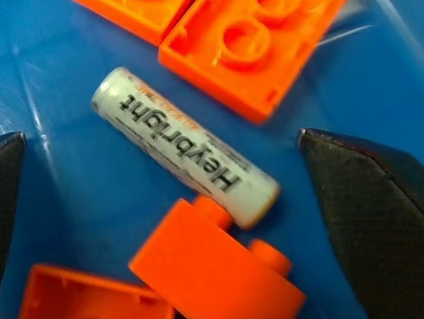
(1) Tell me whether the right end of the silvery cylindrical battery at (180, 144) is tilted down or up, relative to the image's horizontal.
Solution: Down.
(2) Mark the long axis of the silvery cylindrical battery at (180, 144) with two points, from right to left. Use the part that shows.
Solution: (268, 209) and (100, 85)
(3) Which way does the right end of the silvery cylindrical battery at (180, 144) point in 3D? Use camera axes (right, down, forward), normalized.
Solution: [0.80, 0.60, 0.03]
